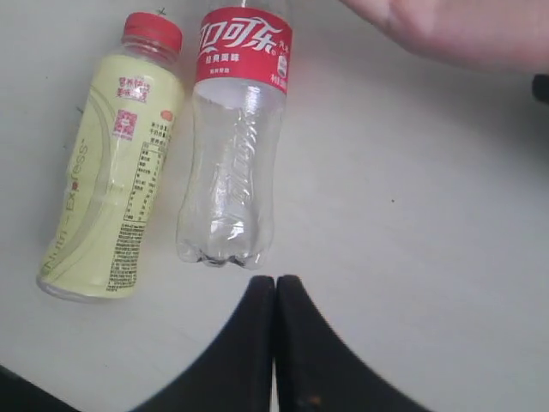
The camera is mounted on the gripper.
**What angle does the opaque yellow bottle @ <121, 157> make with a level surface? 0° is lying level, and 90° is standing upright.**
1 deg

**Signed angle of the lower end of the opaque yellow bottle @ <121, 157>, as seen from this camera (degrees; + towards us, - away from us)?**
4

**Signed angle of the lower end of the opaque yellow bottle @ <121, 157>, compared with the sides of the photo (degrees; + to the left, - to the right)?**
17

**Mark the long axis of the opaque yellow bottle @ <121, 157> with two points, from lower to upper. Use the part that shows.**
<77, 300> and <162, 18>

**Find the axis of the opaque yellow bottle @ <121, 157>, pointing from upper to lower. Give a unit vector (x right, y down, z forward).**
x=-0.26, y=0.96, z=-0.05

